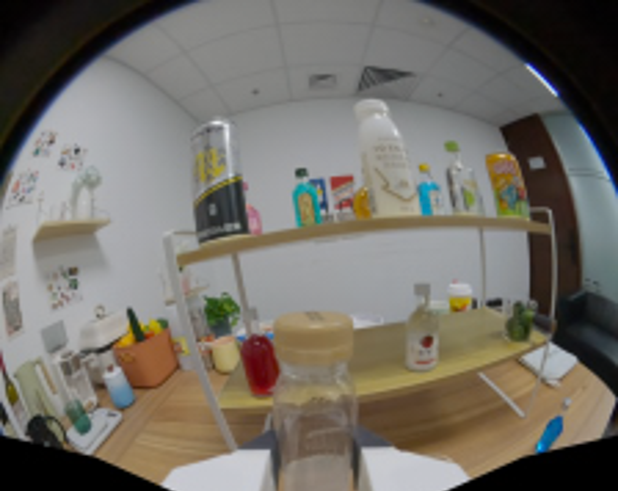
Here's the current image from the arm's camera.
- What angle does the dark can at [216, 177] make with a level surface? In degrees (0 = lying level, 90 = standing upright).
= 89 degrees.
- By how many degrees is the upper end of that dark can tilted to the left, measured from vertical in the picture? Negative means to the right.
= 4
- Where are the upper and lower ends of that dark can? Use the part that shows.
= [214, 119] and [223, 237]
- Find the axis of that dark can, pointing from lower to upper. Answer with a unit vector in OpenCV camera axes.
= x=-0.13, y=-0.99, z=0.00
